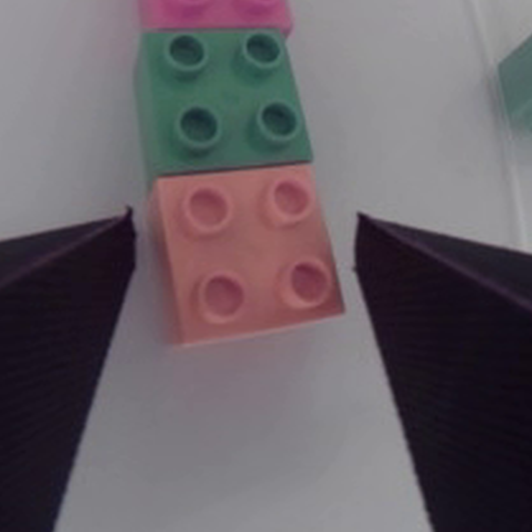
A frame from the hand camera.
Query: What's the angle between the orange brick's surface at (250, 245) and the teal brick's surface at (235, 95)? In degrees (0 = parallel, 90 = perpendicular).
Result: 0 degrees
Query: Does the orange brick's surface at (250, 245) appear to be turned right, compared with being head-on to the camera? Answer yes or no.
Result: yes
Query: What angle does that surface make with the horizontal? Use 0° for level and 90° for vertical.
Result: 4 degrees
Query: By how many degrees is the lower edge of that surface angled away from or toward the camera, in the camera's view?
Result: toward by 11 degrees
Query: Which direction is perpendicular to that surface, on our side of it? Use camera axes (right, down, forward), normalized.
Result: (0.23, -0.16, -0.96)
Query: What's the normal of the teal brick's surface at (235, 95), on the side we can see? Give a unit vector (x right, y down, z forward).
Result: (0.23, -0.16, -0.96)
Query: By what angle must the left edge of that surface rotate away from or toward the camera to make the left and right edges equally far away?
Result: turn it away from the camera by 11 degrees
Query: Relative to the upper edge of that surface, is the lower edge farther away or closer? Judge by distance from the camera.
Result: closer
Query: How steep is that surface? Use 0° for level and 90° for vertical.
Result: 4 degrees
